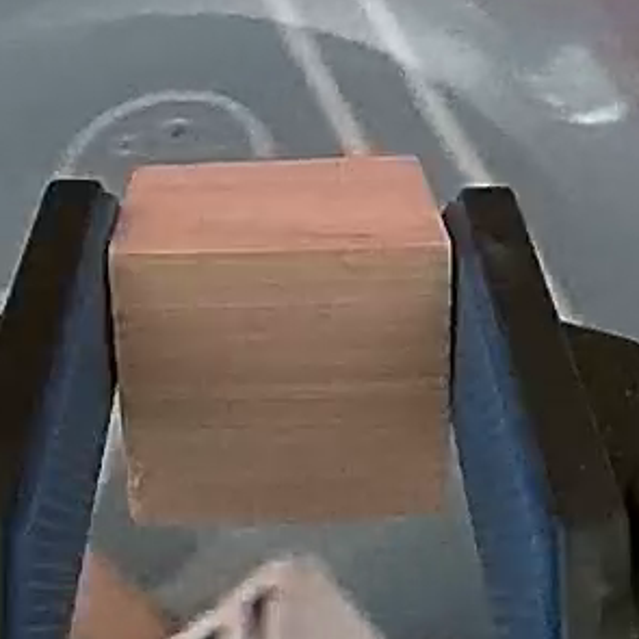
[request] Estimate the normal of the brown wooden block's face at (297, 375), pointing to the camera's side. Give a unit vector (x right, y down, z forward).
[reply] [-0.02, 0.56, -0.83]
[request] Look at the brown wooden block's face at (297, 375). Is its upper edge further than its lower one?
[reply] no
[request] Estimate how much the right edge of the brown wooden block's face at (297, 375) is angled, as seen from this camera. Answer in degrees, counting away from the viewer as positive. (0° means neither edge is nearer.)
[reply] -2
